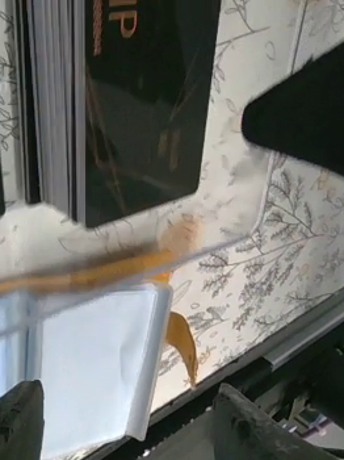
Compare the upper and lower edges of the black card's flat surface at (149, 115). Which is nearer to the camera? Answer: the upper edge
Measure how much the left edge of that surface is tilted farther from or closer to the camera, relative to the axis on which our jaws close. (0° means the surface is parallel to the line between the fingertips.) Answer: closer to the camera by 39°
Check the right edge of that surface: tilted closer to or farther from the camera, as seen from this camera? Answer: farther from the camera
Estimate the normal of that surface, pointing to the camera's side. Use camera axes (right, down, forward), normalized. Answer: (0.68, 0.39, -0.63)
